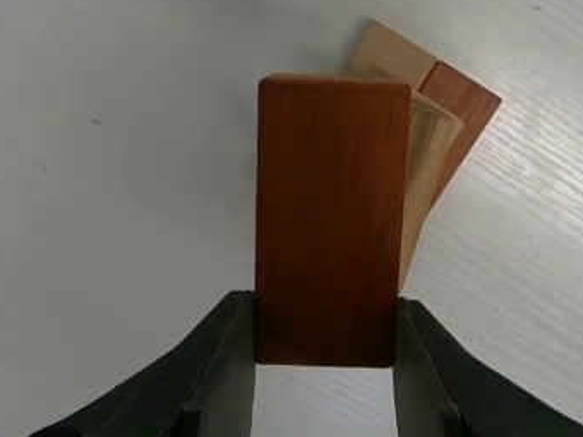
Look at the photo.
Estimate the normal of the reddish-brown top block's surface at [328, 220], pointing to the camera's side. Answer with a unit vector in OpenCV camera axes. [-0.07, 0.26, -0.96]
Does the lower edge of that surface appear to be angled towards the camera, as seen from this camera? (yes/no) no
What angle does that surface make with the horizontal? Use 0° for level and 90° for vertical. 6 degrees
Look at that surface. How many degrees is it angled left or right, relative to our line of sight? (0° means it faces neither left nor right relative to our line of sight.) left by 1 degree
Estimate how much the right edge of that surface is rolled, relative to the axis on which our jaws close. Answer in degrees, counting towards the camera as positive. 1
